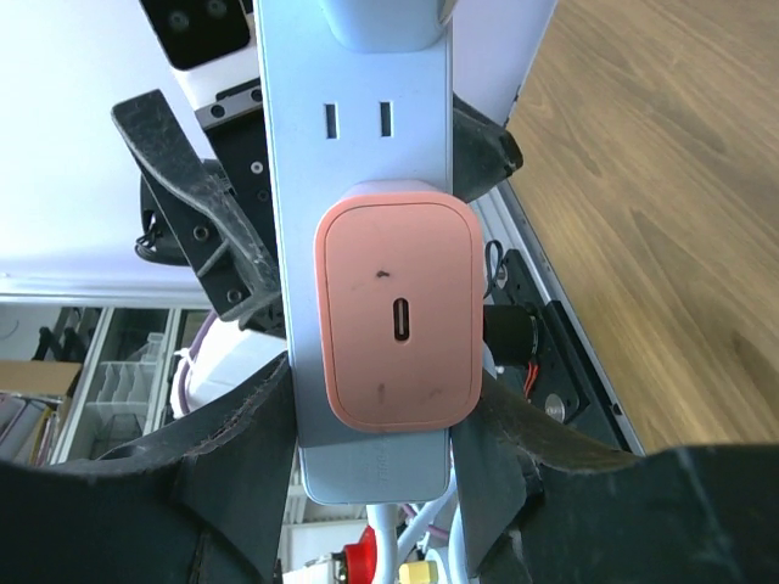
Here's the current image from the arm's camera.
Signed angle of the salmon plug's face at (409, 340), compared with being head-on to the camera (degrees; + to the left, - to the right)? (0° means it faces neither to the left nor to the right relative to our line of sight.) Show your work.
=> Normal (right, down, forward): [0.01, 0.31, -0.95]
Result: -3
